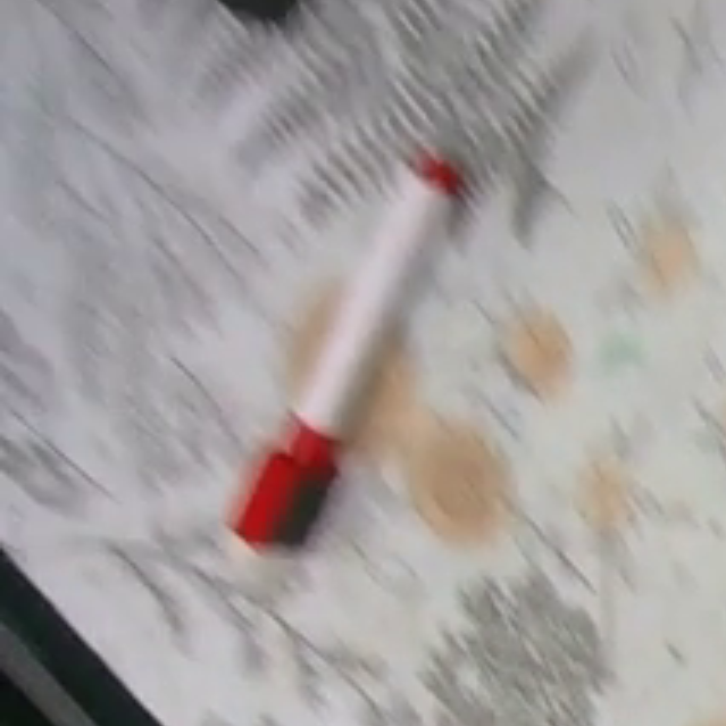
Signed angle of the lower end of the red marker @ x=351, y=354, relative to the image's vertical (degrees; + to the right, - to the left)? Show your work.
Ends: lower x=260, y=550; upper x=442, y=159
Result: -25
